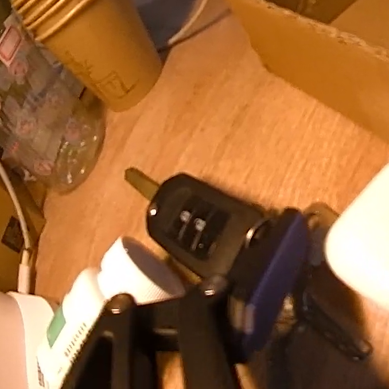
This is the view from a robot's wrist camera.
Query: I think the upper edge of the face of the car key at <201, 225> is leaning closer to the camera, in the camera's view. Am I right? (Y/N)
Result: N
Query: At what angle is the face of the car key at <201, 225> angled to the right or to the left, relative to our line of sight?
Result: Left by 38°.
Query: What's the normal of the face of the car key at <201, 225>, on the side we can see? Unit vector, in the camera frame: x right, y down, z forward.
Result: (-0.56, -0.47, -0.68)
